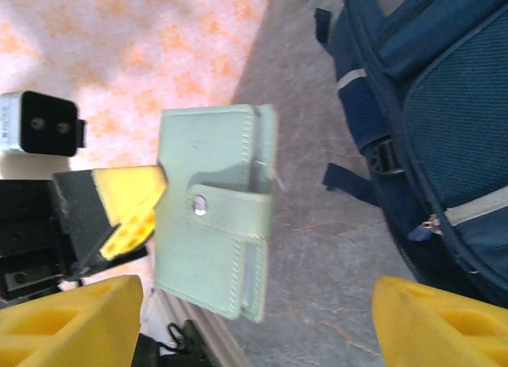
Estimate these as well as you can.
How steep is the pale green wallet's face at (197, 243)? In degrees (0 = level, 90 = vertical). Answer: 25°
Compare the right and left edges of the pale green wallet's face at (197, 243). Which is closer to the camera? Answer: the right edge
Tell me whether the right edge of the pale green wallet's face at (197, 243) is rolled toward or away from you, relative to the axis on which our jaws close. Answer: toward me
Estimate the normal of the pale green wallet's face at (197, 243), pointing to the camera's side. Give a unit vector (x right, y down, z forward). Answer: (-0.60, -0.02, -0.80)
